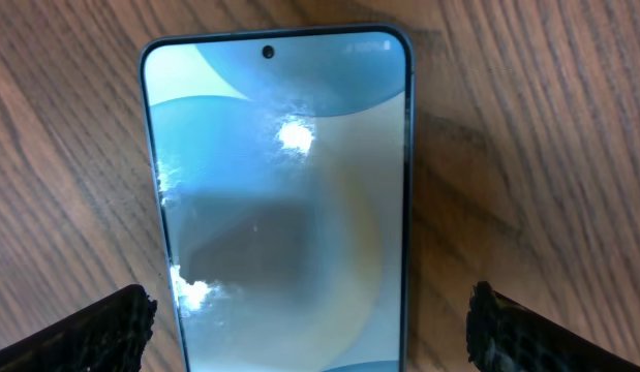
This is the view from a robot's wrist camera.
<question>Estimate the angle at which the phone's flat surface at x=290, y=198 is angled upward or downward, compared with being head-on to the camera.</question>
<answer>down by 16°</answer>
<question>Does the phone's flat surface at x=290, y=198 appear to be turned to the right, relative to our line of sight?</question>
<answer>no</answer>
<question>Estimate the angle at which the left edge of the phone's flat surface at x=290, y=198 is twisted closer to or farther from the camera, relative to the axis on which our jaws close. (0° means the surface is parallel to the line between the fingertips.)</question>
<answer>farther by 5°</answer>
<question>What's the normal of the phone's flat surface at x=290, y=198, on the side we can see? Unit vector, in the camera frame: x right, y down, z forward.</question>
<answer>(-0.07, 0.23, -0.97)</answer>
